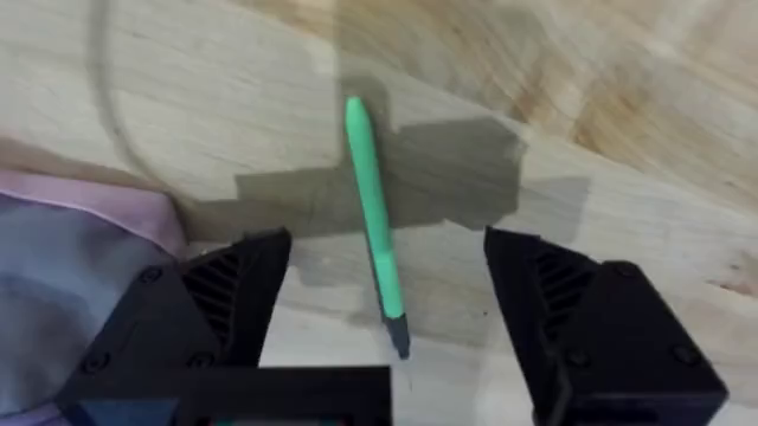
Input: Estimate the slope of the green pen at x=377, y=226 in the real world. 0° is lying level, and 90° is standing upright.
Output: 5°
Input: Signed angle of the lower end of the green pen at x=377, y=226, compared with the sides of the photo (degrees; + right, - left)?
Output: 11
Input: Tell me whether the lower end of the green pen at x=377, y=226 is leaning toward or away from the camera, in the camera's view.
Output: Away
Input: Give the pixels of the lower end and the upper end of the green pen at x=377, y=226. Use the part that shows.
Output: x=402, y=359 and x=353, y=97
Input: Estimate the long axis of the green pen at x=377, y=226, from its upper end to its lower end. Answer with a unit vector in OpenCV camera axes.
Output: (0.16, 0.86, 0.48)
